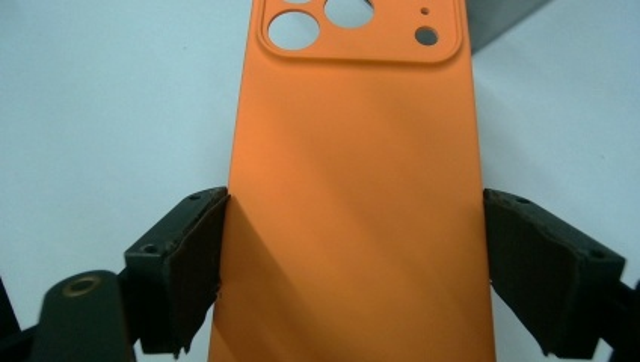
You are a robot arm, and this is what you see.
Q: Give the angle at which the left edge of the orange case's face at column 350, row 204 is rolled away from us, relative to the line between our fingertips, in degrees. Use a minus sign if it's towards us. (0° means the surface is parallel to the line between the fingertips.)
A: 2
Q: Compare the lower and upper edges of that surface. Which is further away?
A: upper
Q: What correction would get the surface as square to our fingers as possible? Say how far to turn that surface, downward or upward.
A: turn it down by 32°
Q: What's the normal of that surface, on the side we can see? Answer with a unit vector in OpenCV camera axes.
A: x=-0.03, y=-0.23, z=-0.97
